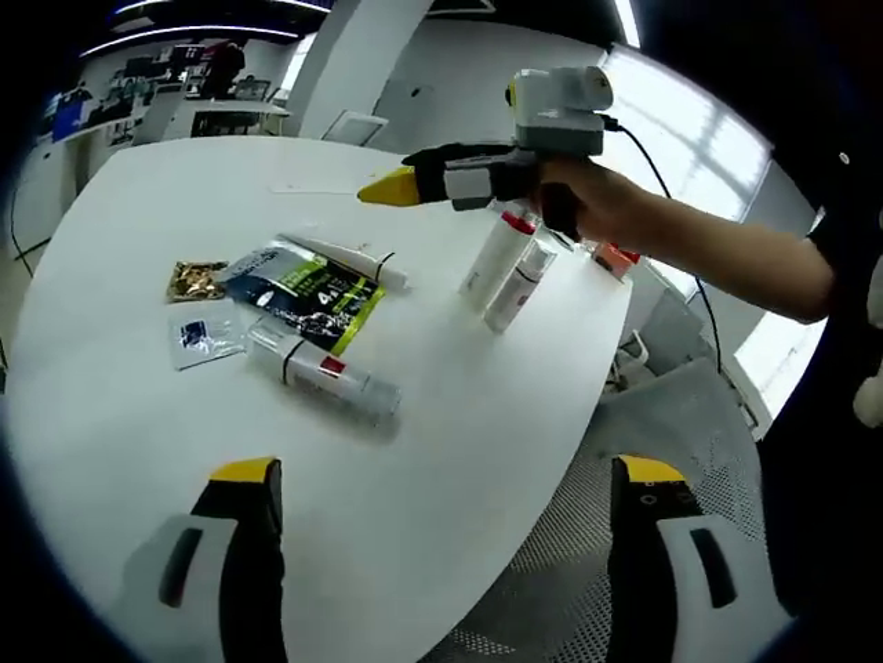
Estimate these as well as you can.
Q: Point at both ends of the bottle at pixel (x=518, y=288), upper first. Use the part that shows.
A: (x=546, y=248) and (x=489, y=328)
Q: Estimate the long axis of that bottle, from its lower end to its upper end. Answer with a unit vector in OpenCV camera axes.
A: [0.43, -0.70, -0.56]
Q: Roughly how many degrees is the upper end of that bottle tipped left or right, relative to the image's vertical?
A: right by 35°
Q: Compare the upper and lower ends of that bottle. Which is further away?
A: lower
